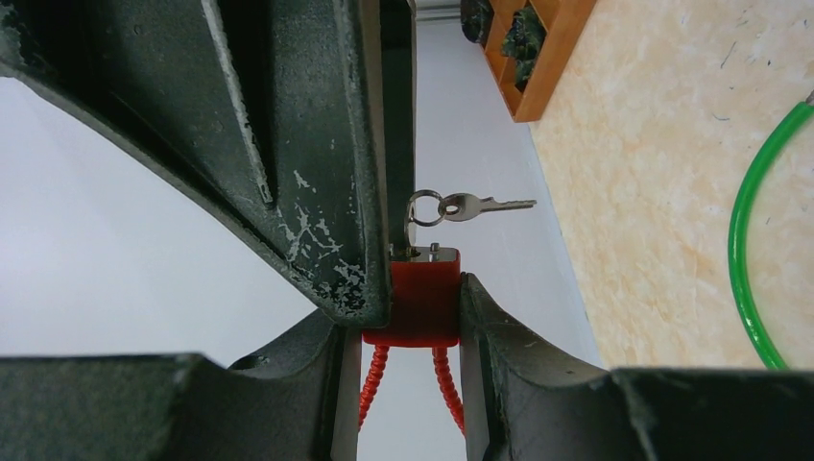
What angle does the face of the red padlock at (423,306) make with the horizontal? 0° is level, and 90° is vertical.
77°.
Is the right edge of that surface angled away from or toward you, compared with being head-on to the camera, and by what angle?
1° toward.
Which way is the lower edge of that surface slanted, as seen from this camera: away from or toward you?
Away.
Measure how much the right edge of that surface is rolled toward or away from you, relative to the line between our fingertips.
2° toward.
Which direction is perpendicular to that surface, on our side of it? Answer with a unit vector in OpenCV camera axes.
(-0.06, 0.15, -0.99)
